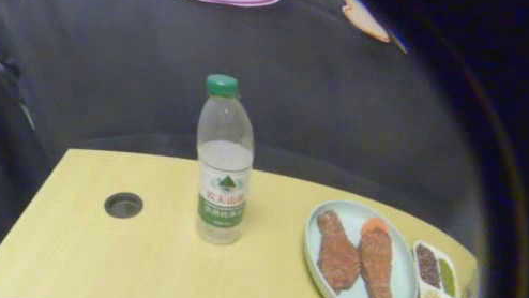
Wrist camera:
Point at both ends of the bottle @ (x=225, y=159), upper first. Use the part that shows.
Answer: (x=222, y=75) and (x=215, y=243)
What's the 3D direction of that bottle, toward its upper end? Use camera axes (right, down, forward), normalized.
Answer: [0.15, -0.92, -0.36]
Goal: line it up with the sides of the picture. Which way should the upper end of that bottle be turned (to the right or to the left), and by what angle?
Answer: Turn it 2° to the left
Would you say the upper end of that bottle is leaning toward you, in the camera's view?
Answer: Yes
